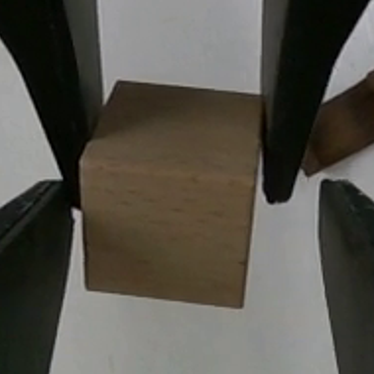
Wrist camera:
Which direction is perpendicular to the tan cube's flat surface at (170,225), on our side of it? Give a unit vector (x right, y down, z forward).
[-0.14, 0.56, -0.82]
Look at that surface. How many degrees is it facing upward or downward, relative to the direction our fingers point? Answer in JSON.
{"direction": "up", "degrees": 22}
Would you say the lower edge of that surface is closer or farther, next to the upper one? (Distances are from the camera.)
Farther
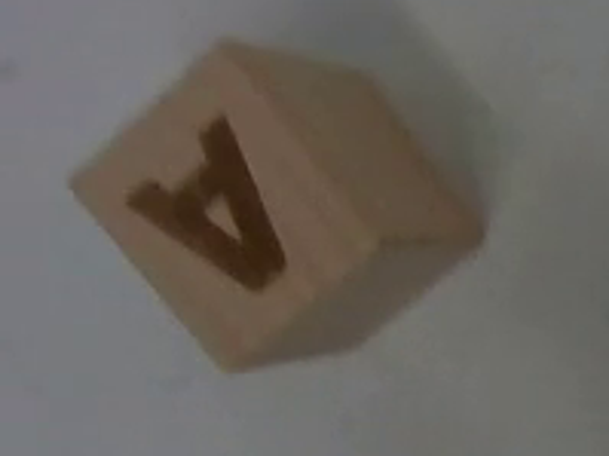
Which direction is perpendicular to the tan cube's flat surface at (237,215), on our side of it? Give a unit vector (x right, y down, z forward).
[-0.51, 0.09, -0.86]
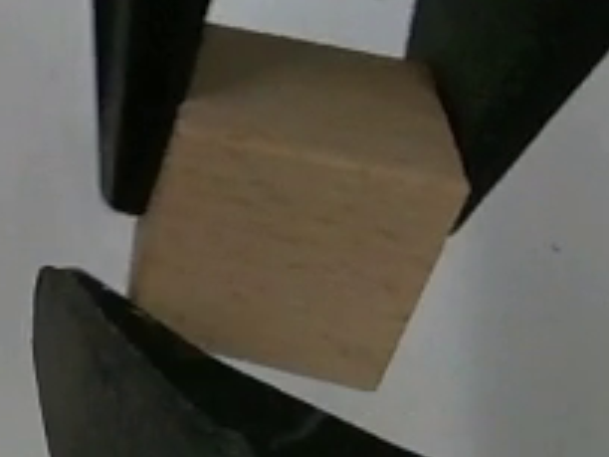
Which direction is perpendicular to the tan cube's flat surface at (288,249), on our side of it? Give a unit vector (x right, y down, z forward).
[0.06, 0.52, -0.85]
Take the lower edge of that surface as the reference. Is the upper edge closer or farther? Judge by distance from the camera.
Closer
